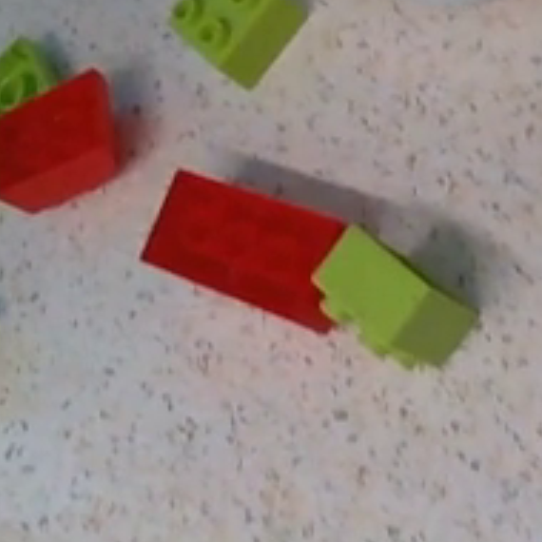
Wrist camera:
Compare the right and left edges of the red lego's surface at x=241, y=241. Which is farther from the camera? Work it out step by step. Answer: Normal (right, down, forward): x=-0.54, y=-0.29, z=-0.79
Result: Left.
